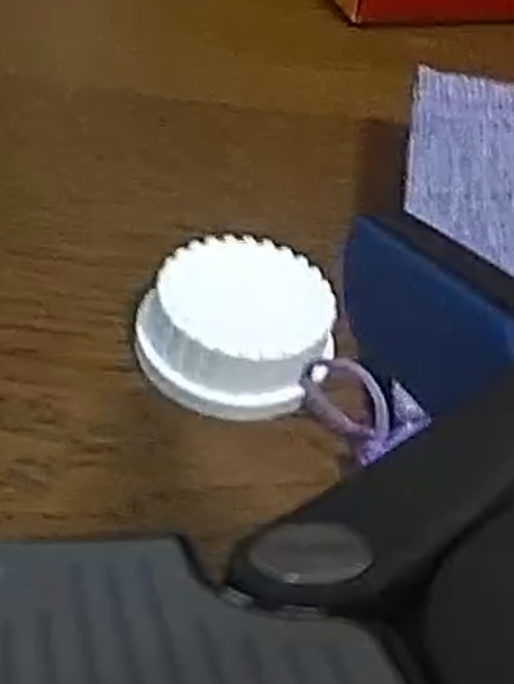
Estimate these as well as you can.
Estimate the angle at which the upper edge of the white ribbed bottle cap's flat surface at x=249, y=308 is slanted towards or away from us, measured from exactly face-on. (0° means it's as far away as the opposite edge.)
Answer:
44° away from us
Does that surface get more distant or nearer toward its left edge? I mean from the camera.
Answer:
nearer
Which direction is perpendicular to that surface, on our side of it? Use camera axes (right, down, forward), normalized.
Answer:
(0.22, -0.66, -0.72)
